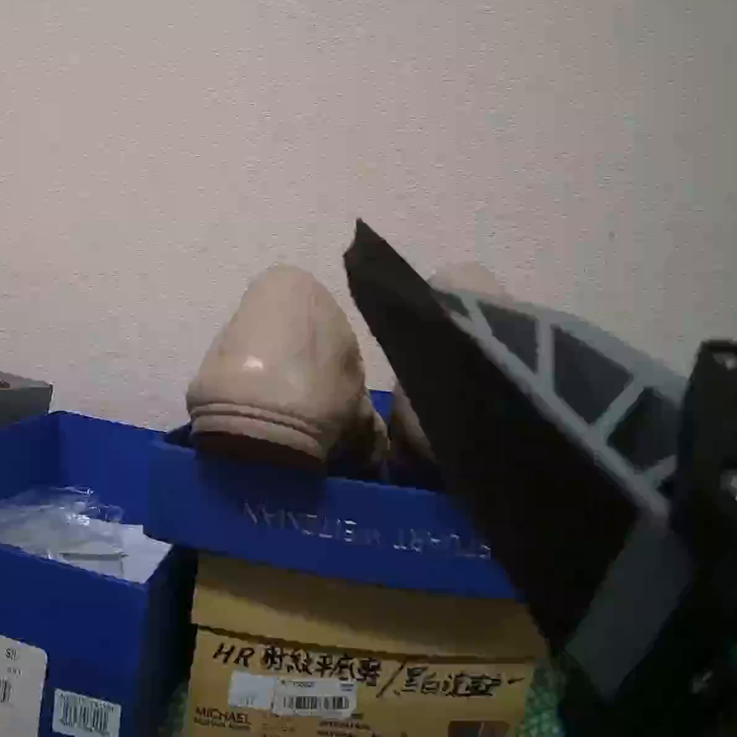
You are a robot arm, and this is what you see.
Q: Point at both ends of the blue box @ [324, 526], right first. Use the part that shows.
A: [521, 559] and [142, 480]
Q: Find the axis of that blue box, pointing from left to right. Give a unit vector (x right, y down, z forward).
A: x=0.99, y=0.13, z=-0.01
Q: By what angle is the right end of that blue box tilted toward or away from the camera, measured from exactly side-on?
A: toward the camera by 3°
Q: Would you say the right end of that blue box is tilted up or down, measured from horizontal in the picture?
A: down
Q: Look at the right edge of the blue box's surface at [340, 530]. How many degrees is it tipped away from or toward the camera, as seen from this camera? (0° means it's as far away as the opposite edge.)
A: toward the camera by 6°
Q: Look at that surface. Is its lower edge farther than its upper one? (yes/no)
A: yes
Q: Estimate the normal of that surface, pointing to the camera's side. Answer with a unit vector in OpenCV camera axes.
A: x=-0.03, y=0.19, z=-0.98
